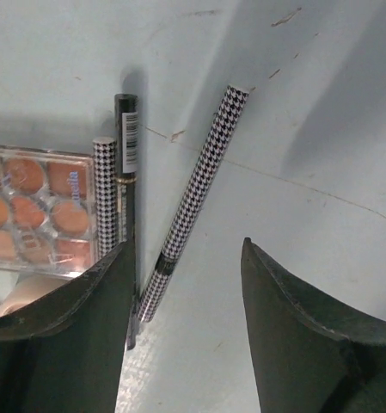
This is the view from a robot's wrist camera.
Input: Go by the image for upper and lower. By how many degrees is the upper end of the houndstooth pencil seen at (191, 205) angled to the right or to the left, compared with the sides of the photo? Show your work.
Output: Ends: upper (240, 88); lower (142, 321)
Result: 23 degrees right
